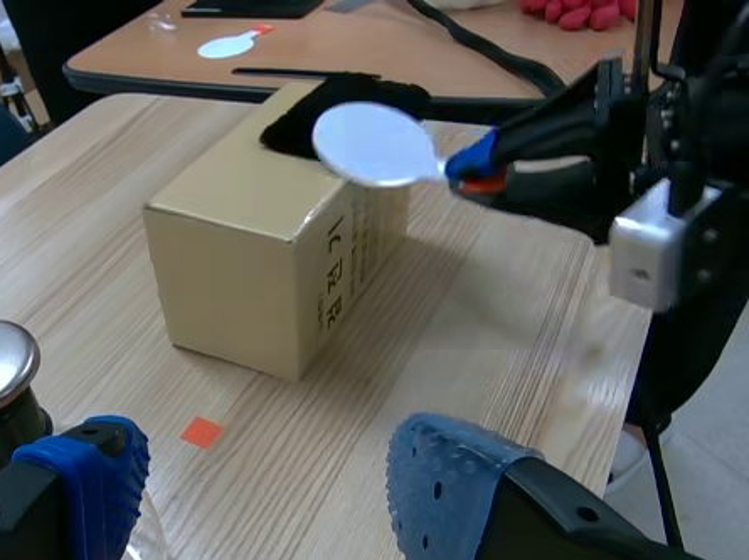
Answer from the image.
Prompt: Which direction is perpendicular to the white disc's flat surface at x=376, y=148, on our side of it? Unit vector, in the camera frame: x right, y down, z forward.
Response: [0.28, -0.62, -0.73]

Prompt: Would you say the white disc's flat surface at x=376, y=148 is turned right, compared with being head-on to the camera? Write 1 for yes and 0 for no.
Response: 1

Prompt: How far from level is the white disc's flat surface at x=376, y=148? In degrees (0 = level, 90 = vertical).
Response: 20 deg.

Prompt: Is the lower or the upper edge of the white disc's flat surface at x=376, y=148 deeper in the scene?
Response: Upper.

